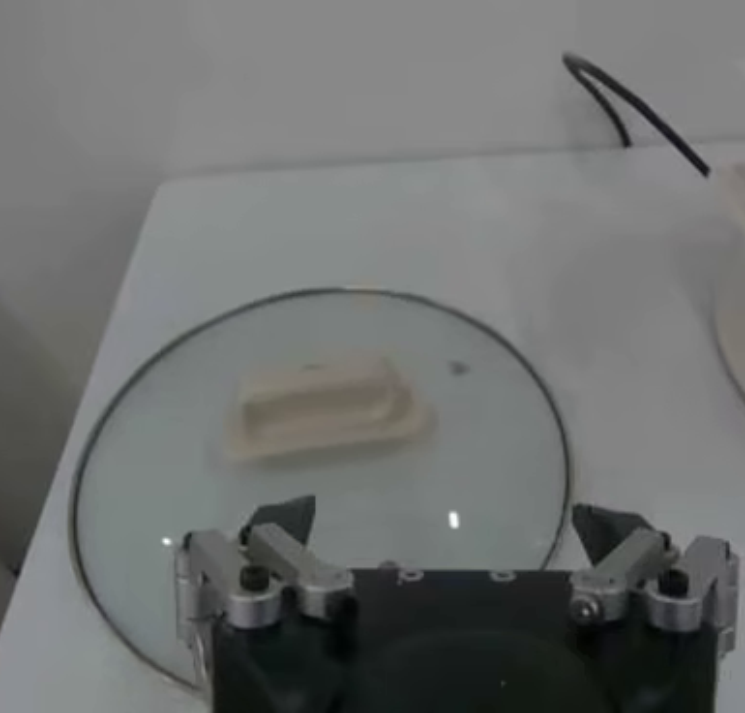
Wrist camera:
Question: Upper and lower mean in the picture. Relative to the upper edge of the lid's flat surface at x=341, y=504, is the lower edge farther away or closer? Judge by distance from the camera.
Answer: Closer

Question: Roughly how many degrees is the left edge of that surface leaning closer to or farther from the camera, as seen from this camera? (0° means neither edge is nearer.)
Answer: Farther by 5°

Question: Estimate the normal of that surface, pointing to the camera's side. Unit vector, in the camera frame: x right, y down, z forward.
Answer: [-0.04, -0.69, -0.72]

